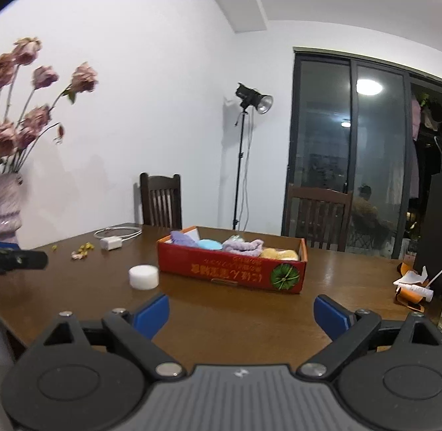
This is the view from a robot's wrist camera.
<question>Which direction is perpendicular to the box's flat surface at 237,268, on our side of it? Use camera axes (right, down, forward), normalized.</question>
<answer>x=-0.29, y=0.16, z=-0.94</answer>
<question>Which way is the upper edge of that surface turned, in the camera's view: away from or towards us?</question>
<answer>Towards us.</answer>
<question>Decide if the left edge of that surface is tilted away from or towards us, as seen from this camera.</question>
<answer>Away from us.</answer>
